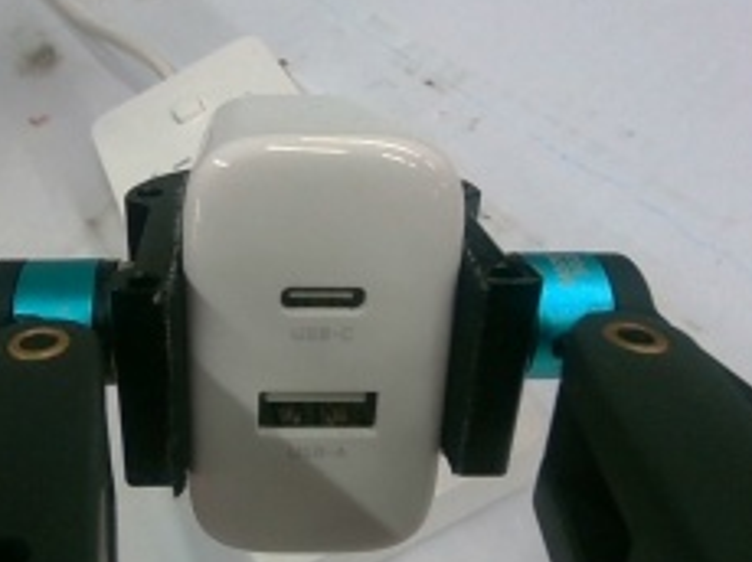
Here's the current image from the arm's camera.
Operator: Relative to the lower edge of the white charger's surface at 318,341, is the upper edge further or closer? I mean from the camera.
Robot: Closer
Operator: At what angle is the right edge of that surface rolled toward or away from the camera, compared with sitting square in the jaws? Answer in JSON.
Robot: {"direction": "toward", "degrees": 2}
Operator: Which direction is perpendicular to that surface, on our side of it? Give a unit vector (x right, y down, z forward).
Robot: [0.15, 0.31, -0.94]
